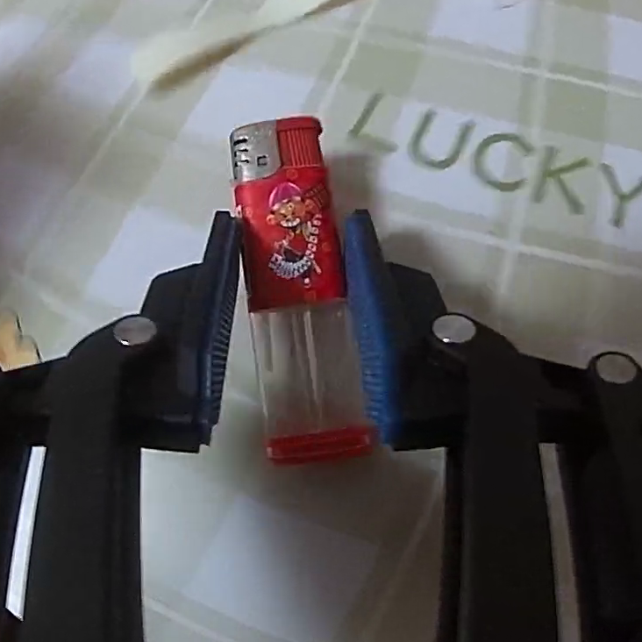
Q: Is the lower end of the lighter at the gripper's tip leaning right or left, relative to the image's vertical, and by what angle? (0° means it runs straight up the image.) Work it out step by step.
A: Ends: lower [320, 460]; upper [274, 119]
Result: 8° right
